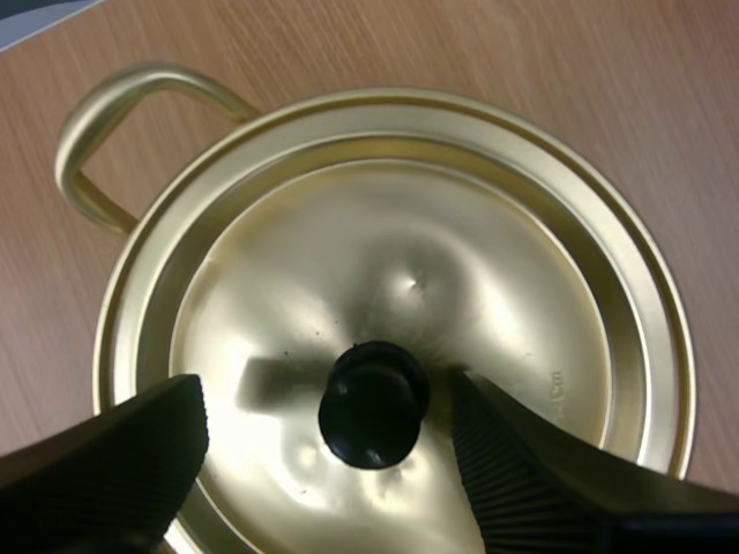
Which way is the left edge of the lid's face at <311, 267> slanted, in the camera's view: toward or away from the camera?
away

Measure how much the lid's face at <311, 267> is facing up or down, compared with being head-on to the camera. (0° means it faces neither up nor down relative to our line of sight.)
down by 1 degree

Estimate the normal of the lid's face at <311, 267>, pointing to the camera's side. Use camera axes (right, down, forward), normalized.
x=-0.13, y=0.03, z=-0.99

